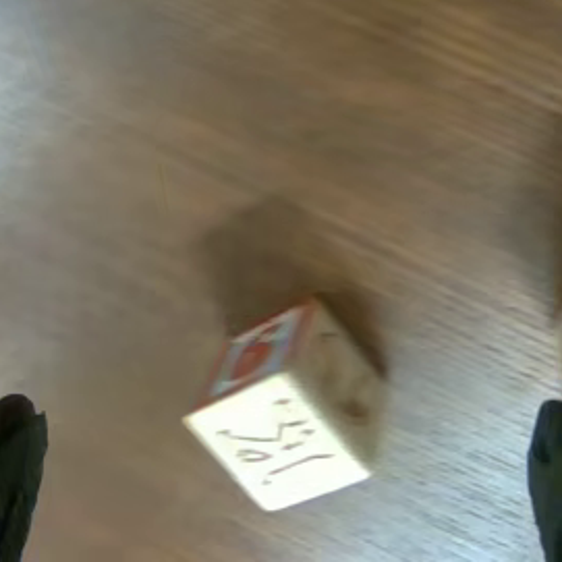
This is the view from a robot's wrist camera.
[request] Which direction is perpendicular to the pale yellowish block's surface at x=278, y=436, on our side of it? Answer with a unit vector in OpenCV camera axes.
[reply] x=-0.24, y=0.50, z=-0.83
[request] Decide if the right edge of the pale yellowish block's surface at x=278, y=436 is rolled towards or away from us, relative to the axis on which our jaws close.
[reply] Towards us.
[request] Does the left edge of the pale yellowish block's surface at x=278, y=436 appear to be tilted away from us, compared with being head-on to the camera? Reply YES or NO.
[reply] YES
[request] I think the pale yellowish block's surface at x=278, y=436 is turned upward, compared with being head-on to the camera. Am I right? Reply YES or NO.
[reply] NO
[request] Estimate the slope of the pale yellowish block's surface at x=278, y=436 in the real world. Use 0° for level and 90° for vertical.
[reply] 1 deg.
